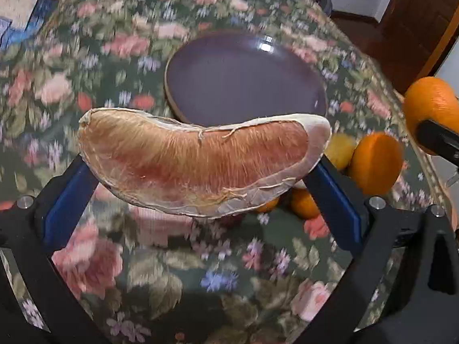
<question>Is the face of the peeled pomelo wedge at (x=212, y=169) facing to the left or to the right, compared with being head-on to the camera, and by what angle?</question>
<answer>right by 3 degrees</answer>
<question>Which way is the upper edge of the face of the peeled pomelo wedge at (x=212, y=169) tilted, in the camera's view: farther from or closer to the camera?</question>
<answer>closer</answer>
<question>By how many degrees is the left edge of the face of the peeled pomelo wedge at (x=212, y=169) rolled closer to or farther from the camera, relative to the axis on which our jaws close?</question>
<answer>0 degrees</answer>
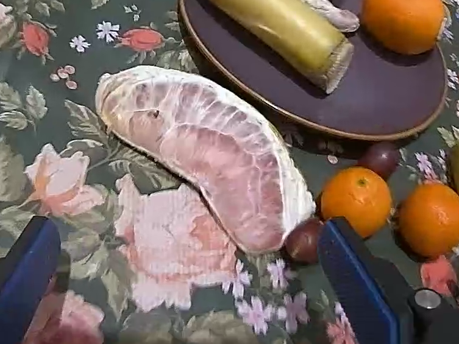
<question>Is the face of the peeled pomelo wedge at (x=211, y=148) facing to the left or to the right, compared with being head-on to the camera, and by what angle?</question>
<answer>right by 4 degrees</answer>
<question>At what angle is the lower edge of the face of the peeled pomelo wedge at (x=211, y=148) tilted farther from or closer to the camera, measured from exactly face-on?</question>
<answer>closer by 17 degrees</answer>
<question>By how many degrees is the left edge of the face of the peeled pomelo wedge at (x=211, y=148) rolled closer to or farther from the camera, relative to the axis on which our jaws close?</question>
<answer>0 degrees</answer>
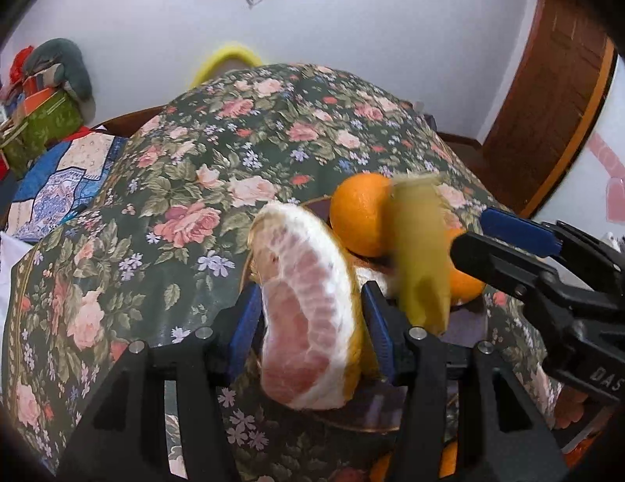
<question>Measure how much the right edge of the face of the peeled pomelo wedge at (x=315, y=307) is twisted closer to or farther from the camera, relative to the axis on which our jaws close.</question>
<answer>closer by 23 degrees</answer>
